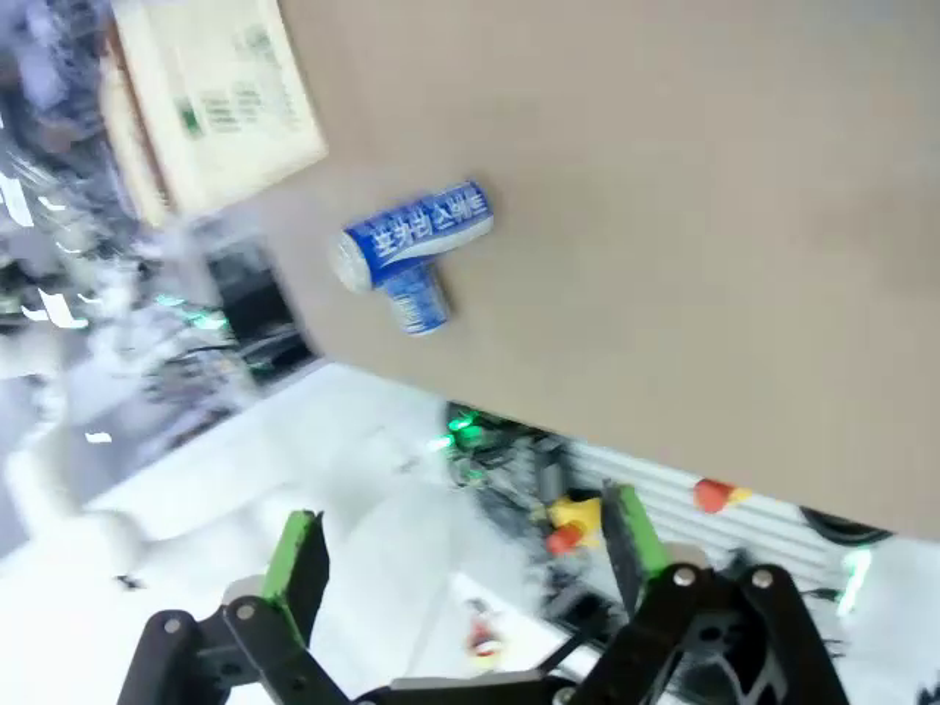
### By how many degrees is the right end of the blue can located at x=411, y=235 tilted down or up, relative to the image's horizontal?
Up by 23°

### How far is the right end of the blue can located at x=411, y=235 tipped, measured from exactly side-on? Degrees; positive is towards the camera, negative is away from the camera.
-30

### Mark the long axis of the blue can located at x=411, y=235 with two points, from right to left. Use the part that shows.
x=488, y=203 and x=334, y=269

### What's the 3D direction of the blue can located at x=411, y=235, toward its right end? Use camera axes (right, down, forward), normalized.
(0.75, -0.45, 0.48)

